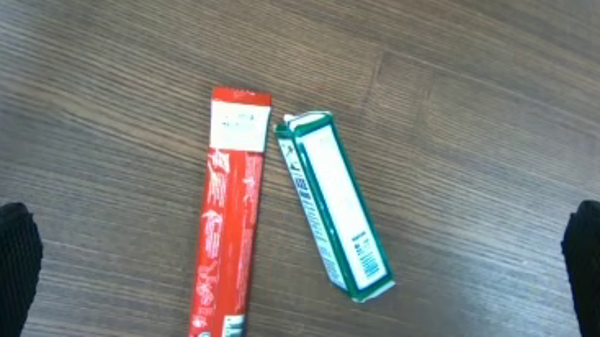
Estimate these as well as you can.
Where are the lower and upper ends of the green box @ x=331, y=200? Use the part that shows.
x=367, y=300 and x=299, y=110
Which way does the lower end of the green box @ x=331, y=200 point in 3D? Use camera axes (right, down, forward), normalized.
(0.34, 0.93, 0.17)
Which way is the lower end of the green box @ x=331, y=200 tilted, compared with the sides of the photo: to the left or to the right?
right
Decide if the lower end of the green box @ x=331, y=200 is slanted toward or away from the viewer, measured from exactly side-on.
away
